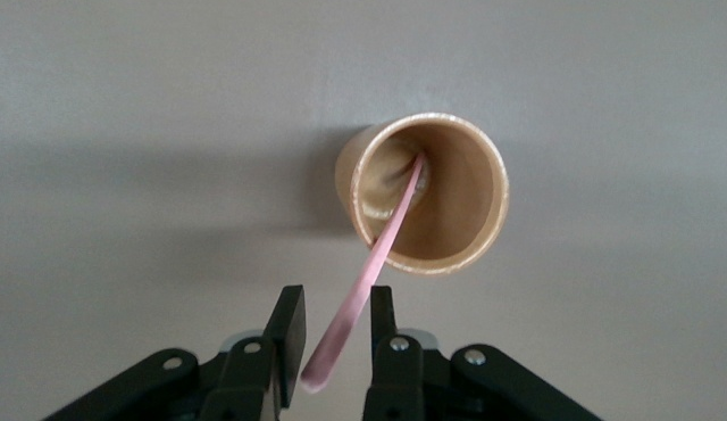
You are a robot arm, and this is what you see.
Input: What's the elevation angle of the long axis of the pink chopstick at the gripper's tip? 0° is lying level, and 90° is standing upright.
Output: 66°
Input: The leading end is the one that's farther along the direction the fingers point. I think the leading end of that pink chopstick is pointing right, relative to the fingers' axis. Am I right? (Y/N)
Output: Y
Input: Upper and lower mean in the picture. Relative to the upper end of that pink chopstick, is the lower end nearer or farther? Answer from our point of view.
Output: nearer
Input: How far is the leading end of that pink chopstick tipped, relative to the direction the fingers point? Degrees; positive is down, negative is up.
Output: -5
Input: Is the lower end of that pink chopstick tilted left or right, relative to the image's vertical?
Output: left
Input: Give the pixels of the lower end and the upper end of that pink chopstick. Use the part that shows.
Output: column 308, row 392 and column 427, row 158
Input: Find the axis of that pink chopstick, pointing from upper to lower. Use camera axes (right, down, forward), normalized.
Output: [-0.25, 0.33, -0.91]
